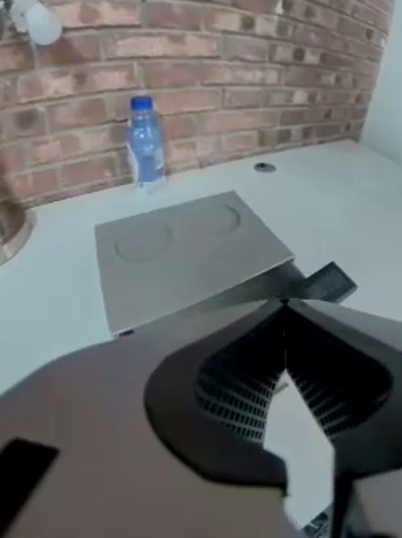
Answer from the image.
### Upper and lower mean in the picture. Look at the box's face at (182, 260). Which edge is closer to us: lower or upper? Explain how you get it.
Normal (right, down, forward): x=-0.07, y=-0.63, z=-0.77
Result: Lower

